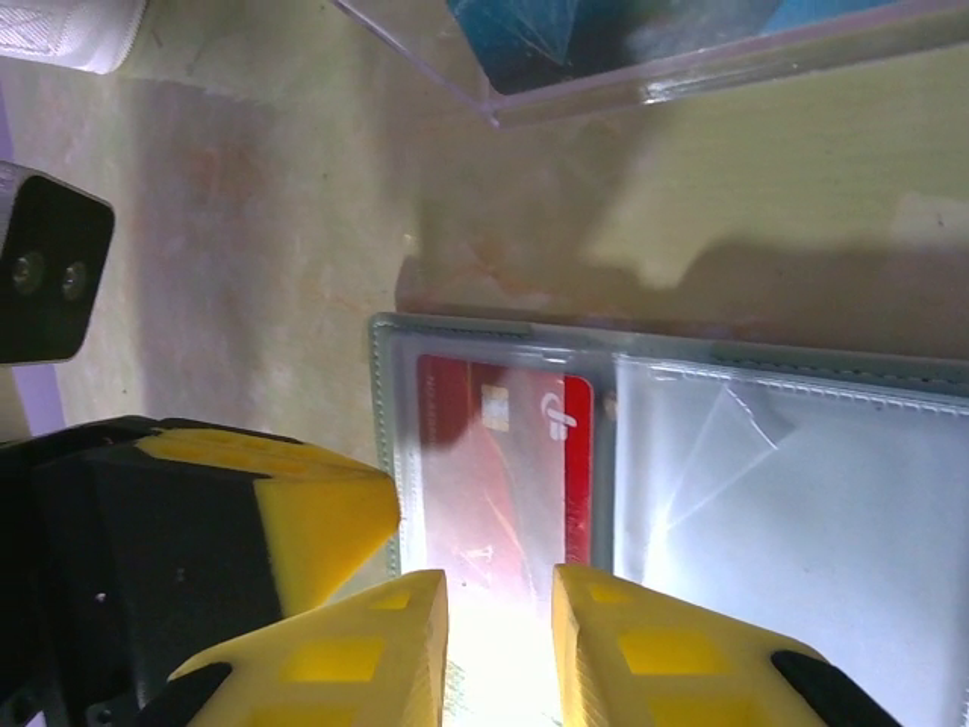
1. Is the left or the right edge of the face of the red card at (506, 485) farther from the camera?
left
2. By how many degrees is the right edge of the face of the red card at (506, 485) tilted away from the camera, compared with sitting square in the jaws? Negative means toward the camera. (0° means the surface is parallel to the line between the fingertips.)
-43
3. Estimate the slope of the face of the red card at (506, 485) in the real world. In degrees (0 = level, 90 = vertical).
2°
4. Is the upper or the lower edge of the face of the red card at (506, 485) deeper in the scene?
lower
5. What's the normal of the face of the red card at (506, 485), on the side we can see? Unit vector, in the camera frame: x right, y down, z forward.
x=-0.69, y=0.17, z=-0.70
